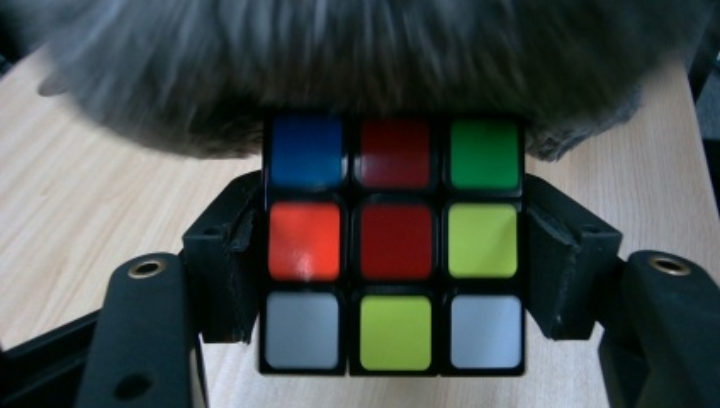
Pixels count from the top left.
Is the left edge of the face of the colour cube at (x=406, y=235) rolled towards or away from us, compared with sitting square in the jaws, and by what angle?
1° away
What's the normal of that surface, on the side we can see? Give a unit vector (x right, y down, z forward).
x=-0.02, y=-0.08, z=-1.00
